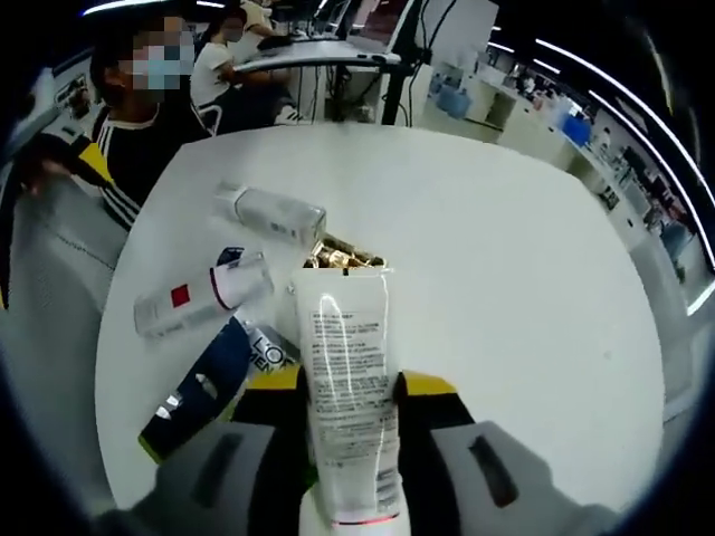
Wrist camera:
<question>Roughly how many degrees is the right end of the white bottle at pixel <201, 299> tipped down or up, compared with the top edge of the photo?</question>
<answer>Up by 23 deg.</answer>
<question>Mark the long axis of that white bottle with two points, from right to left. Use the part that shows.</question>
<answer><269, 272> and <135, 328></answer>
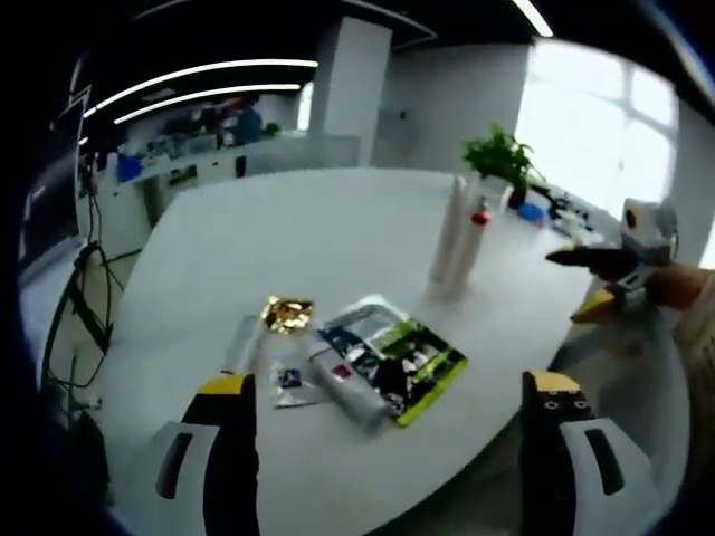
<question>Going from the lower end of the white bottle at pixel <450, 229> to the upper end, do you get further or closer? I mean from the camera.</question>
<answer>Closer.</answer>
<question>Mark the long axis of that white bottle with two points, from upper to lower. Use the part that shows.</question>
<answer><461, 177> and <437, 282></answer>
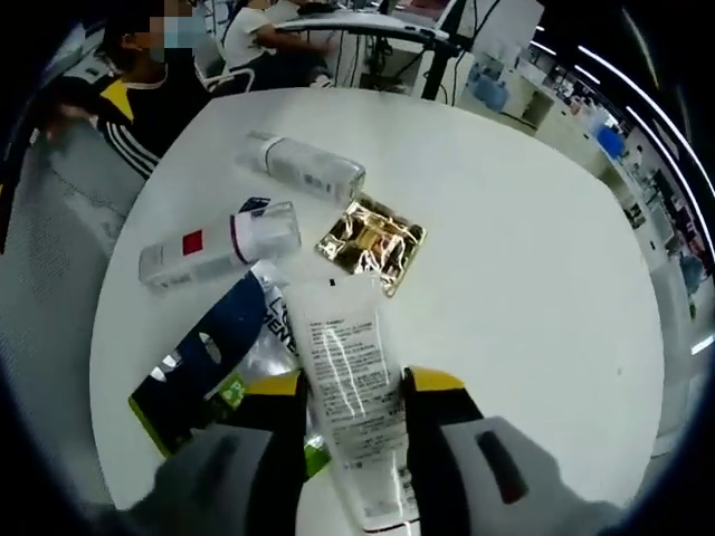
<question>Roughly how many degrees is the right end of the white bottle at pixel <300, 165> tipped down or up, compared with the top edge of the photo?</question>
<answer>Down by 22 deg.</answer>
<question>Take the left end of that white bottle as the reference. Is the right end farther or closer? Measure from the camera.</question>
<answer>Closer.</answer>
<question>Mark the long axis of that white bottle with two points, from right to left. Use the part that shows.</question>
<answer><359, 191> and <240, 143></answer>
